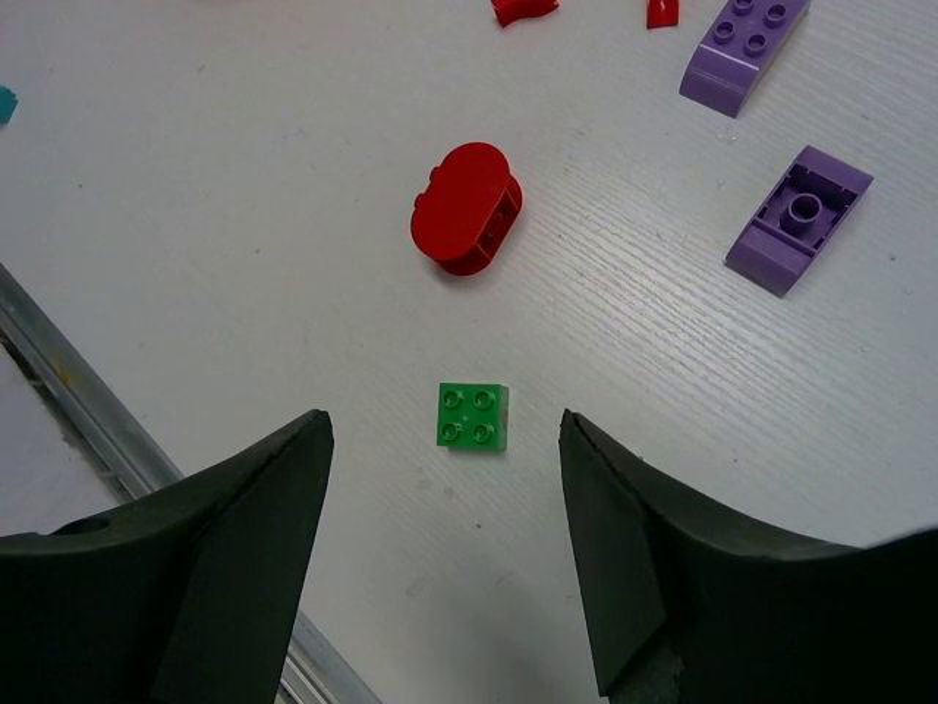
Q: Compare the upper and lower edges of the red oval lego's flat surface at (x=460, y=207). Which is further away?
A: The upper edge
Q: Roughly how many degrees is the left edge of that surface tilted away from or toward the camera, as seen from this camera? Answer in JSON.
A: {"direction": "away", "degrees": 18}
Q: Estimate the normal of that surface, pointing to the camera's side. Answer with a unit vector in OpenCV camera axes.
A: (-0.28, -0.14, -0.95)
